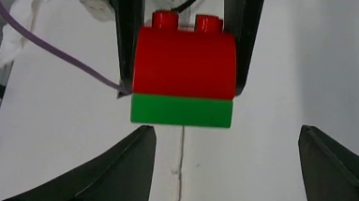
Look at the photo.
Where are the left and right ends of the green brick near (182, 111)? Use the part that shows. (130, 107) and (231, 115)
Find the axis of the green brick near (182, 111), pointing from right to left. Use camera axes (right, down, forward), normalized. (-1.00, -0.09, -0.04)
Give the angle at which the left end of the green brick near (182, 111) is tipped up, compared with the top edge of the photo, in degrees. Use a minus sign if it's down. 4
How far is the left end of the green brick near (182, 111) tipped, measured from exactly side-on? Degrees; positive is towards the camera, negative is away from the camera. 3
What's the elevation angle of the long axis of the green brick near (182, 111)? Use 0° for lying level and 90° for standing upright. 45°
